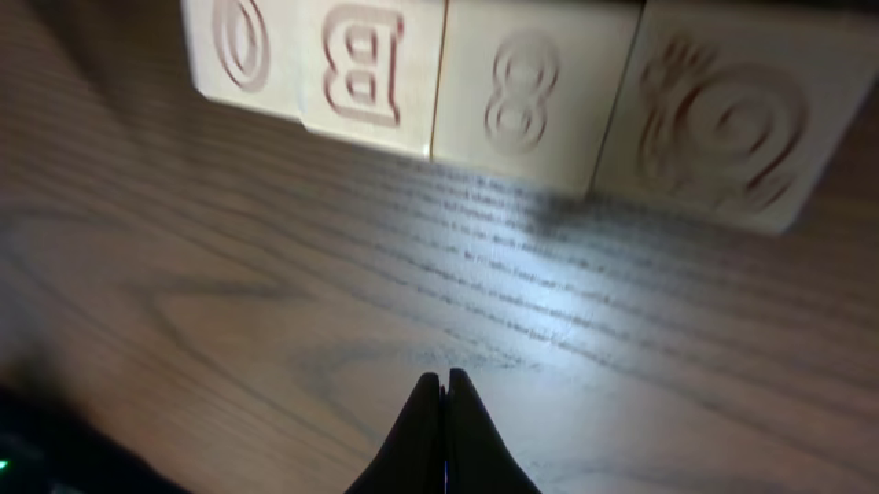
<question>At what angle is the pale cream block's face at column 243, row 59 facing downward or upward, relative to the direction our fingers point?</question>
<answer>down by 2°</answer>
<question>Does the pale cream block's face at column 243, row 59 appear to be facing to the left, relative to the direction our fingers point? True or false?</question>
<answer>true</answer>
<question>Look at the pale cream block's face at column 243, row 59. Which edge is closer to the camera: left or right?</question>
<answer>right</answer>
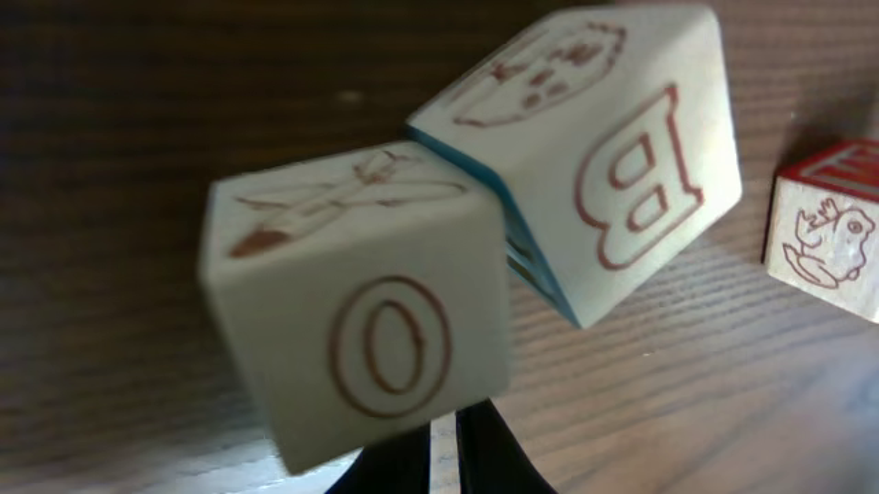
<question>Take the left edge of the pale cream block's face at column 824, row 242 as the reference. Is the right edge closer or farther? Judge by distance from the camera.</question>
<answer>closer</answer>
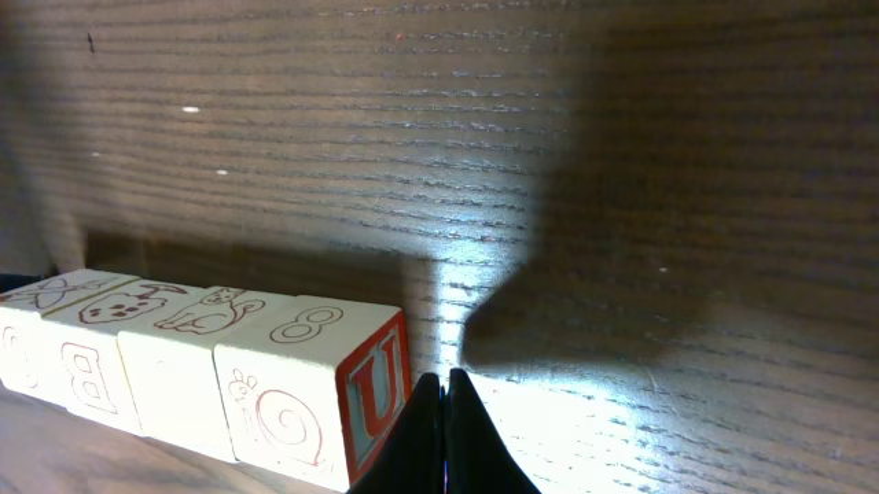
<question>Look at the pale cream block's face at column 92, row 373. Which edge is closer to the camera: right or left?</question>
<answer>right</answer>
